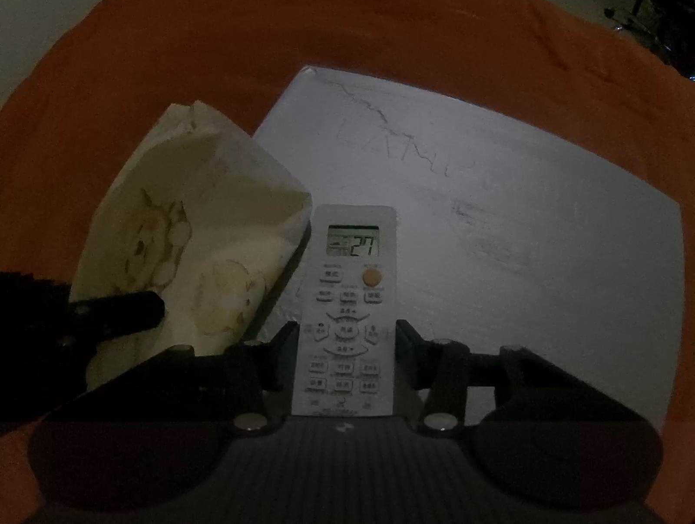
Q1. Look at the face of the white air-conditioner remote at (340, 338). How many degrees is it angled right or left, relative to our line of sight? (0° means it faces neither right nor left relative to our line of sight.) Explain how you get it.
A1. Normal (right, down, forward): x=-0.02, y=-0.43, z=-0.90
Result: Left by 2 degrees.

